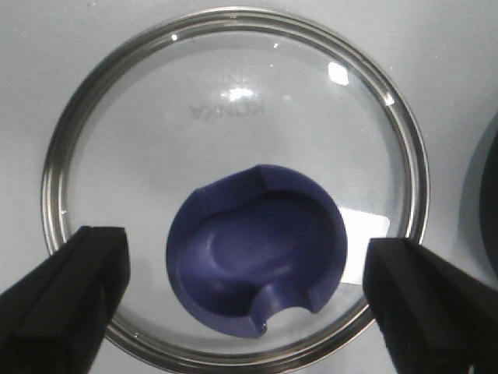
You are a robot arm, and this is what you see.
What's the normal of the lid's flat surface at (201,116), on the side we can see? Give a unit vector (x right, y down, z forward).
(0.09, 0.22, -0.97)
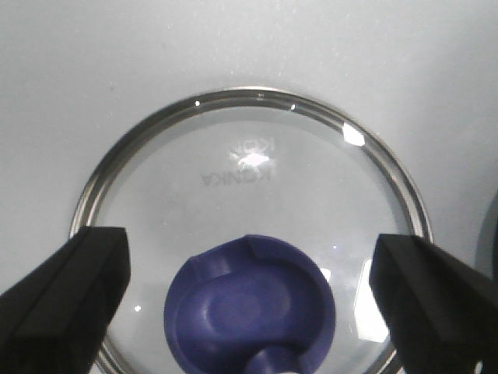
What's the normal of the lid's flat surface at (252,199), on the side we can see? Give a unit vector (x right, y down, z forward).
(-0.02, 0.12, -0.99)
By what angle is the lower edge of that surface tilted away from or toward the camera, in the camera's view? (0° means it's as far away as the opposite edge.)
9 deg away
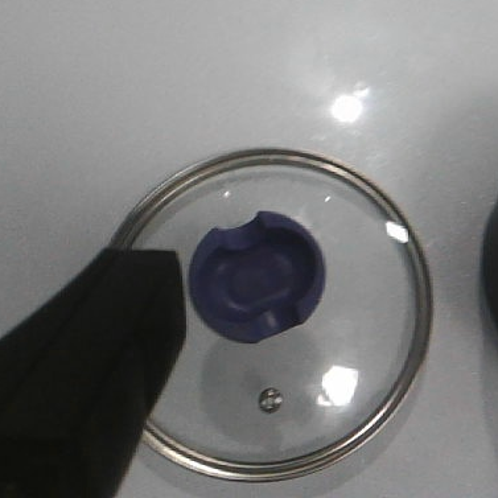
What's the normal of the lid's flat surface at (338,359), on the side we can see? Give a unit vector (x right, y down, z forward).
(-0.13, -0.30, -0.95)
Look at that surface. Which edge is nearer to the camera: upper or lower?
Lower
